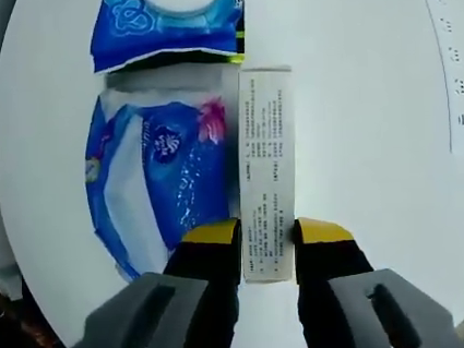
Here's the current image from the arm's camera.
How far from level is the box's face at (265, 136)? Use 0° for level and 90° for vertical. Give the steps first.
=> Normal (right, down, forward): (-0.13, 0.18, -0.97)
Up: (0.00, 0.17, -0.99)
Result: 7°
